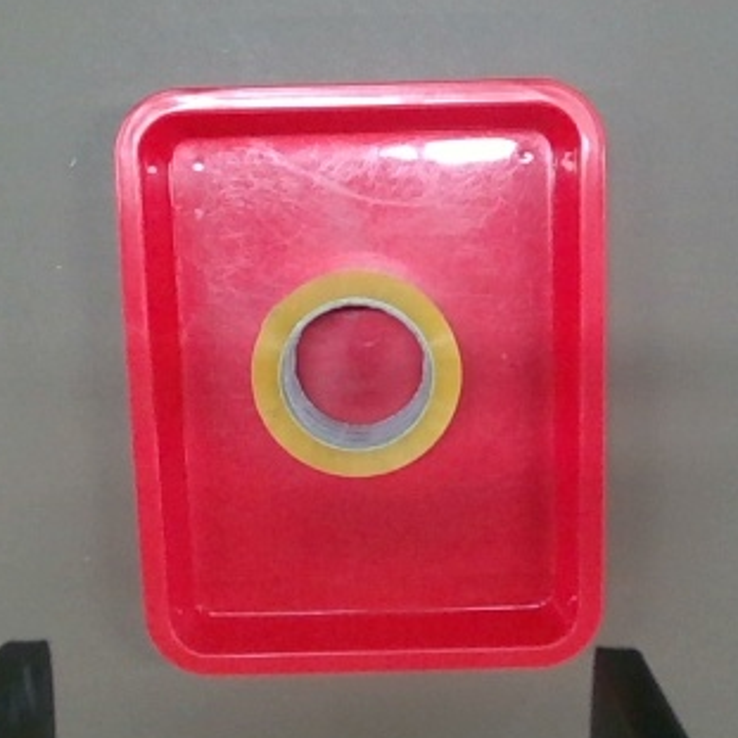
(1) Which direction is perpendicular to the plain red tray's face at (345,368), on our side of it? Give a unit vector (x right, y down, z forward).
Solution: x=-0.03, y=0.17, z=-0.98
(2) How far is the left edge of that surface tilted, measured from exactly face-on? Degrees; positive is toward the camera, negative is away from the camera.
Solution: -3
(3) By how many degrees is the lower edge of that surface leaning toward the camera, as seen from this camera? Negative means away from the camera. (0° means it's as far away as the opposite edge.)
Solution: -10
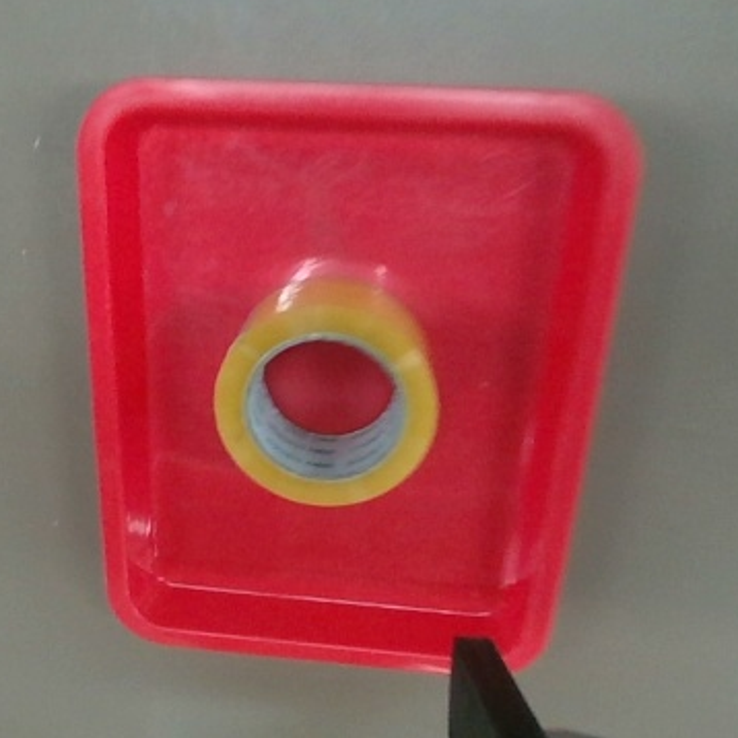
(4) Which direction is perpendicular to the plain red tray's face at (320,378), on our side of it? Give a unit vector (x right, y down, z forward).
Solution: x=-0.02, y=0.38, z=-0.92
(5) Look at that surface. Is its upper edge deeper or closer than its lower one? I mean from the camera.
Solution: closer
